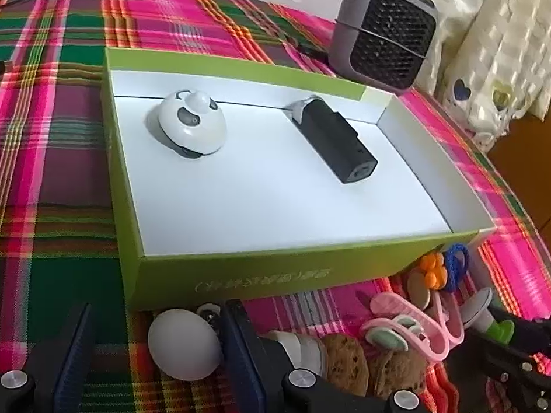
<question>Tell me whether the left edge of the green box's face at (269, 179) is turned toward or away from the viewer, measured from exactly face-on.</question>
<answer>Toward.</answer>
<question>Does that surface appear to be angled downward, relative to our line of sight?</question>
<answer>No.</answer>
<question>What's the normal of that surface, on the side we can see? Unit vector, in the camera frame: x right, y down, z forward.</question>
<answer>(0.40, -0.64, -0.66)</answer>
